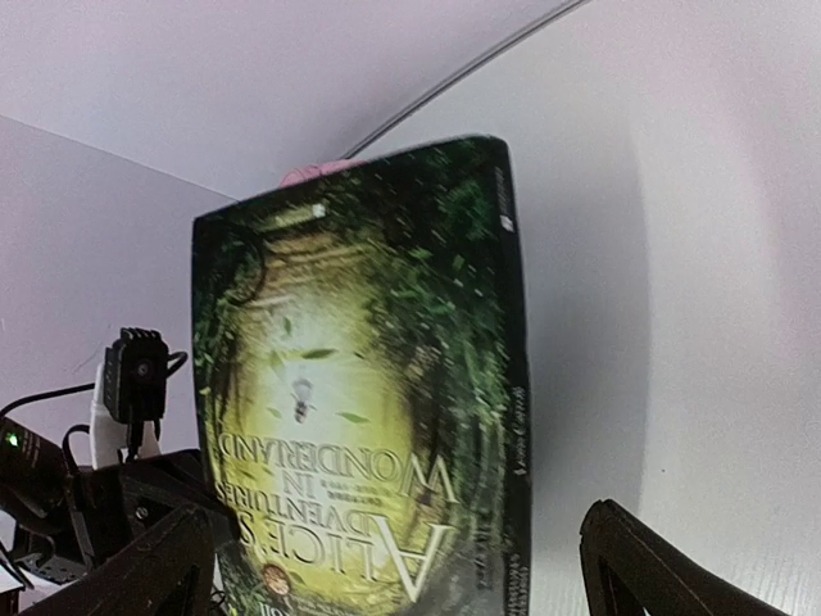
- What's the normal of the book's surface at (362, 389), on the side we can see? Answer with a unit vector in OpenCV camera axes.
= x=-0.42, y=-0.06, z=-0.90
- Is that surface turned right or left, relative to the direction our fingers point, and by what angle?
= left by 30°
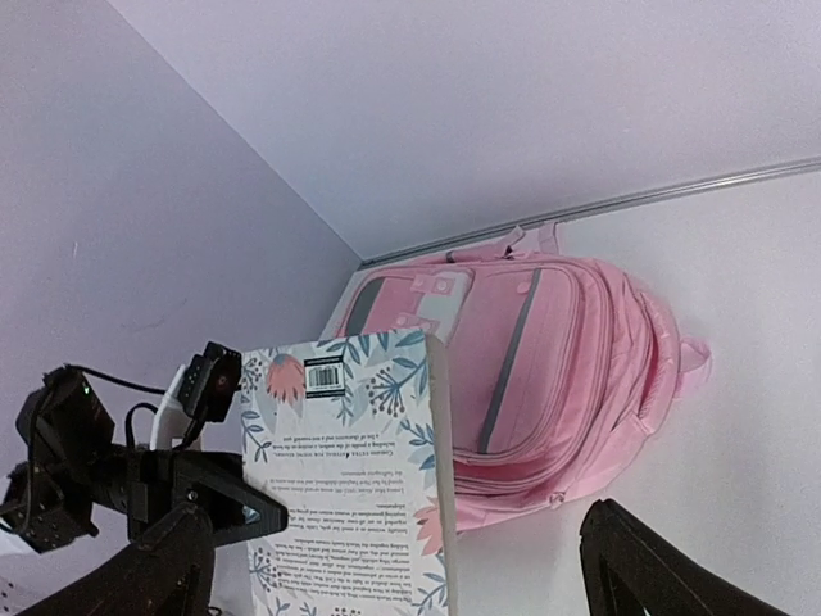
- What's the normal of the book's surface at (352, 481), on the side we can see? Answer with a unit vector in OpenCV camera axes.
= x=-0.34, y=-0.22, z=-0.91
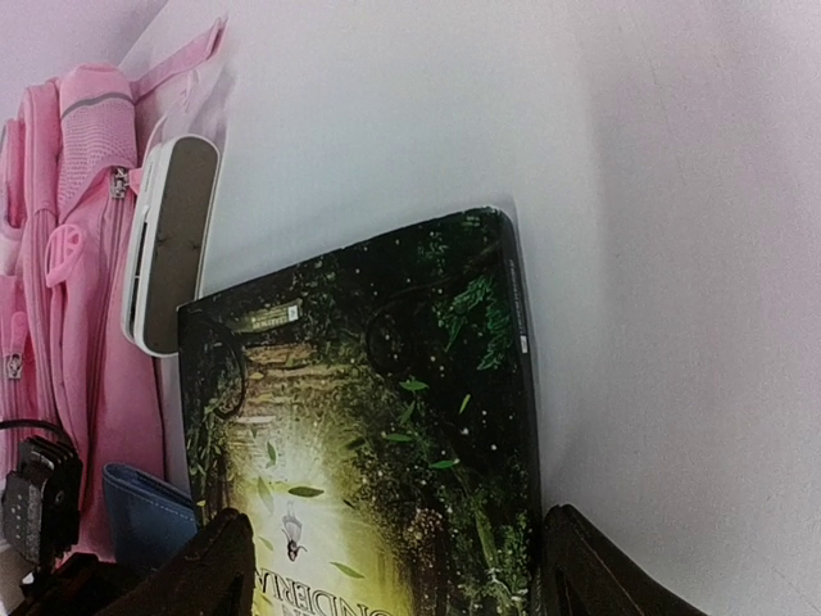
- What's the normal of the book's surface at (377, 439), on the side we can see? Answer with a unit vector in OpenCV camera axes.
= x=-0.53, y=-0.08, z=-0.84
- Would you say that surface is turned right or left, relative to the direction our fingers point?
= left
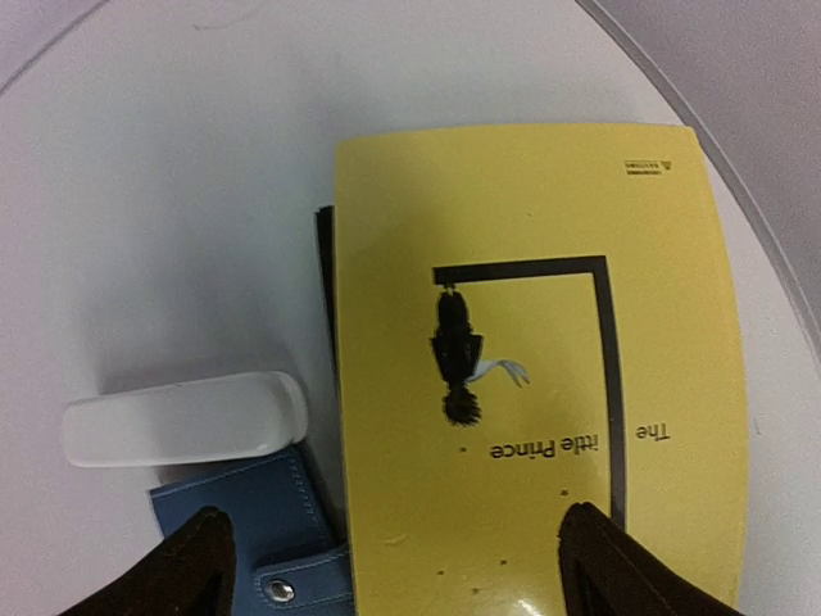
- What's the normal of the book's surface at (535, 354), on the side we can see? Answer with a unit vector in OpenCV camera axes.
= x=-0.08, y=-0.16, z=-0.98
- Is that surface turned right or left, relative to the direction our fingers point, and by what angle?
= left by 7°
